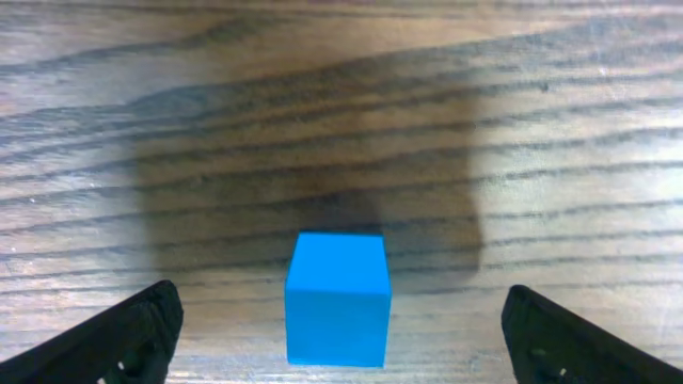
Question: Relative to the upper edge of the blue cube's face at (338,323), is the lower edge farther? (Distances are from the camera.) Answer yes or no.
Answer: yes

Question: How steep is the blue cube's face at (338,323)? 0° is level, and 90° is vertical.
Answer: 4 degrees

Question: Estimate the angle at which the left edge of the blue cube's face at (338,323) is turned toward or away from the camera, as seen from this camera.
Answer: away by 3 degrees

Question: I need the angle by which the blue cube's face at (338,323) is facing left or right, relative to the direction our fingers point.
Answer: left by 1 degree

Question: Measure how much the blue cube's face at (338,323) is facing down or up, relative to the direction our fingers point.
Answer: up by 10 degrees

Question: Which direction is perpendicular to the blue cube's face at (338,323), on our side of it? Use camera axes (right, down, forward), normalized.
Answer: (-0.03, 0.31, -0.95)

